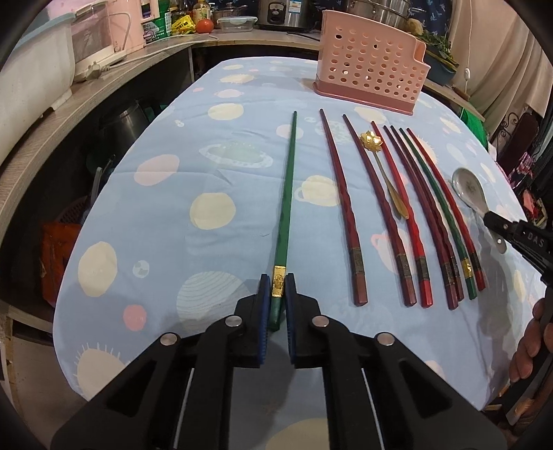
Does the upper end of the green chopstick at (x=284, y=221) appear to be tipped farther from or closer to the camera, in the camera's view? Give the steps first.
Ends: upper (x=294, y=111); lower (x=272, y=331)
Axis, lower to upper (right, down, forward): x=0.10, y=-0.84, z=0.54
Result: farther

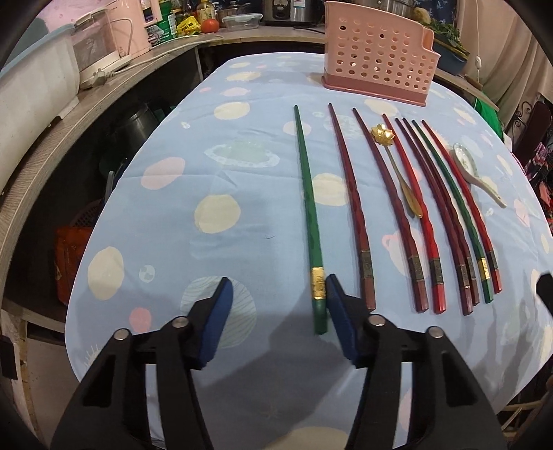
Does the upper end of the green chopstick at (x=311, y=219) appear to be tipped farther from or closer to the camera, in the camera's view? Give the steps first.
Ends: upper (x=295, y=105); lower (x=320, y=334)
Axis, lower to upper (right, down, forward): x=-0.01, y=-0.86, z=0.51
Result: farther

